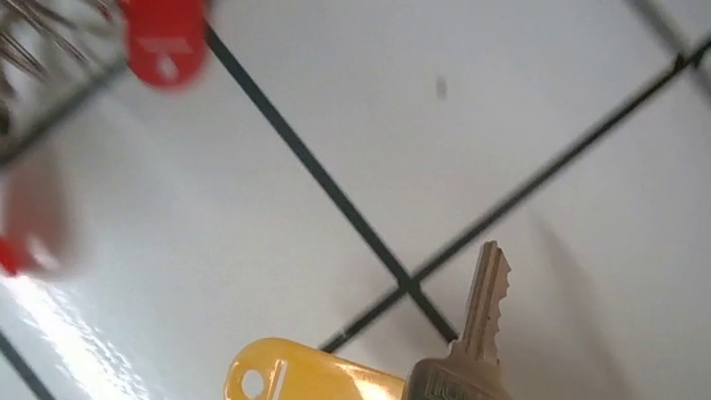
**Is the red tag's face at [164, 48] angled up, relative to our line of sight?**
yes

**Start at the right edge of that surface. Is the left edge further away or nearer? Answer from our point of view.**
further away

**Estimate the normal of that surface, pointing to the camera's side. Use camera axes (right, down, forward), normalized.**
x=-0.11, y=-0.16, z=-0.98

